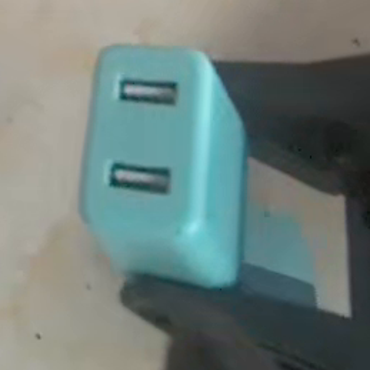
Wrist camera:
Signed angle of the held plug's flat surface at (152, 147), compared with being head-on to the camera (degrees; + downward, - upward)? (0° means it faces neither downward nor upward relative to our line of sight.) -18
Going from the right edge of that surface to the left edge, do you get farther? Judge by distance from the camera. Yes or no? Yes.
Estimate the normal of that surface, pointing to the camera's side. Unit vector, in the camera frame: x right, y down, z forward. [-0.15, -0.28, -0.95]
